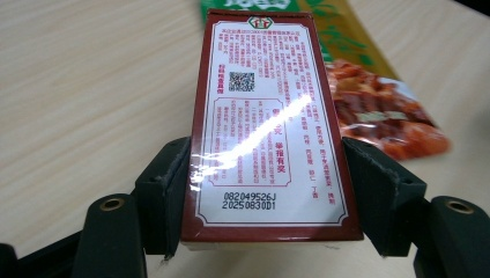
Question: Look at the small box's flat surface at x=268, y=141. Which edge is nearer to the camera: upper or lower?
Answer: The lower edge.

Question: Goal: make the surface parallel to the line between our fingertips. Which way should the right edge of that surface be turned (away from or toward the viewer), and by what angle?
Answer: Turn it toward the viewer by 4°.

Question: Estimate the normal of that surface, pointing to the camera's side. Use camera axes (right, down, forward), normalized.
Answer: (0.07, -0.51, -0.86)

